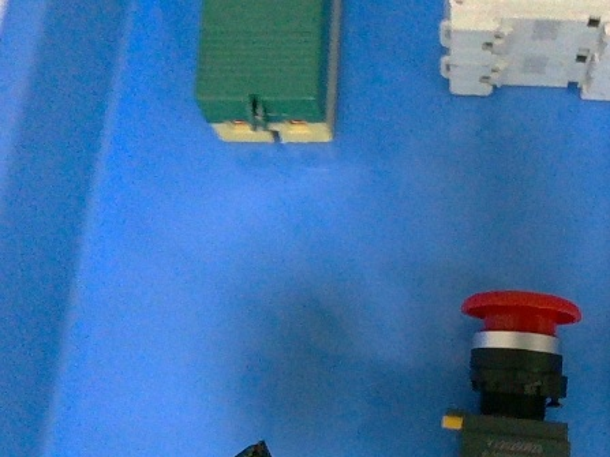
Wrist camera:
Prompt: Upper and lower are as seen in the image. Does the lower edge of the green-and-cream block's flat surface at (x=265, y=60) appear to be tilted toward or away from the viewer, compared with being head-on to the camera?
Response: Toward.

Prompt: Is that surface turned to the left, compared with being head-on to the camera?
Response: Yes.

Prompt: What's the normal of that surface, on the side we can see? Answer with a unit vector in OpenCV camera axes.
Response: (-0.20, -0.35, -0.92)

